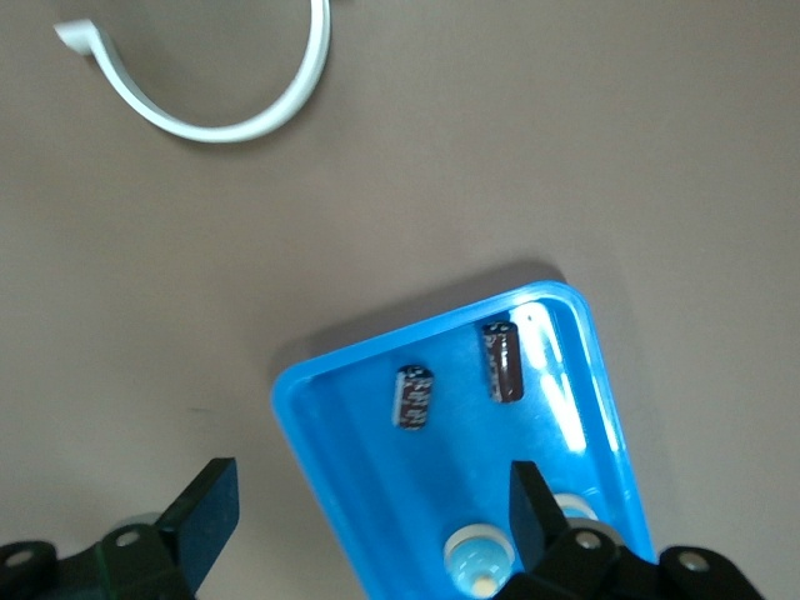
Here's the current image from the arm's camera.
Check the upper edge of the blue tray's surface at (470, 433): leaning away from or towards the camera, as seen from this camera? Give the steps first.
Normal (right, down, forward): [-0.01, 0.28, -0.96]
Result: towards
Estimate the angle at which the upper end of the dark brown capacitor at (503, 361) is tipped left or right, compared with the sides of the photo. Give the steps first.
Ends: upper (497, 321); lower (509, 402)
Result: left by 9 degrees
